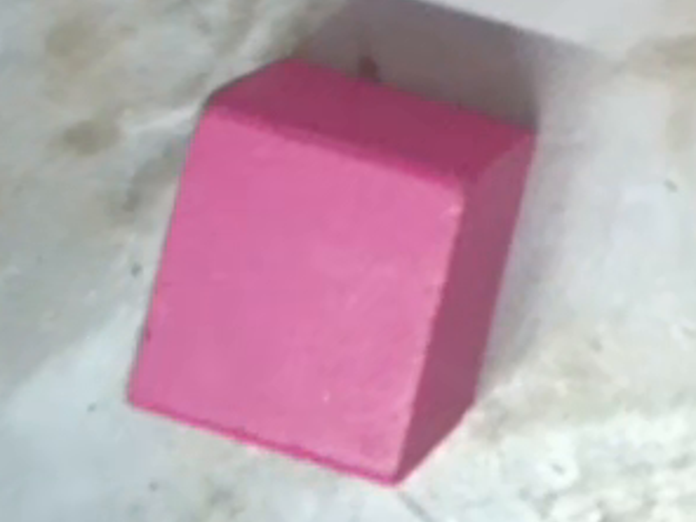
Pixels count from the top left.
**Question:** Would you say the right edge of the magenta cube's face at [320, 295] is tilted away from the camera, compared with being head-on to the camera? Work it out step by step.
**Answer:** Normal (right, down, forward): (-0.50, 0.29, -0.82)
Result: No.

